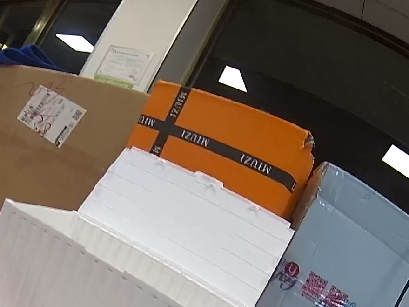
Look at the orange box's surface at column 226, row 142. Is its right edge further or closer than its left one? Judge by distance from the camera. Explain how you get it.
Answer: Normal (right, down, forward): (-0.34, -0.29, -0.89)
Result: Closer
